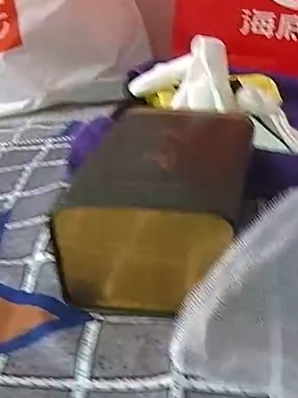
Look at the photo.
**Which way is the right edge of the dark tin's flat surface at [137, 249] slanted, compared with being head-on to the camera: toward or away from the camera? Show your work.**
Normal (right, down, forward): (-0.21, 0.52, -0.83)
Result: Toward the camera.

